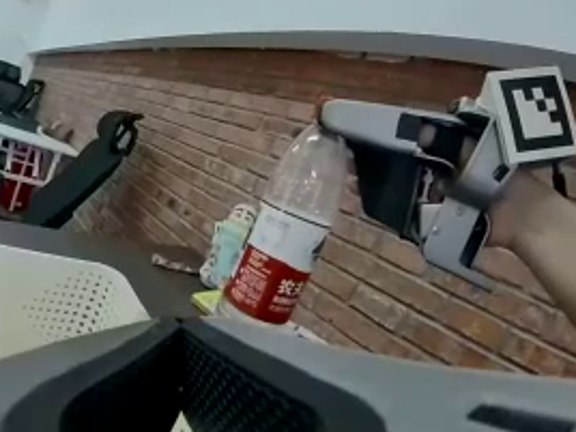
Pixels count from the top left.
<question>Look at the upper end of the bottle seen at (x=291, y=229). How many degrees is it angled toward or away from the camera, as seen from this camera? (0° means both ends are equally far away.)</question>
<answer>Toward by 4 deg</answer>
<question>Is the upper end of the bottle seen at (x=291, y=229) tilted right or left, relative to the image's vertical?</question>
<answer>Right</answer>
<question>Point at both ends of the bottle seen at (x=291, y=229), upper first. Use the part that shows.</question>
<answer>(x=327, y=129) and (x=249, y=328)</answer>
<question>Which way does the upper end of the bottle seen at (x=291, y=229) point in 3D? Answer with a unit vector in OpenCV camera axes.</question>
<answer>x=0.36, y=-0.93, z=-0.03</answer>
